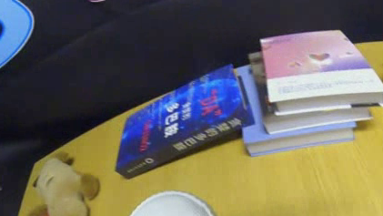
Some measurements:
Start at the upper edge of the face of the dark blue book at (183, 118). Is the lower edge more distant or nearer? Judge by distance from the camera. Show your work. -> Normal (right, down, forward): [-0.56, -0.66, -0.49]
Result: nearer
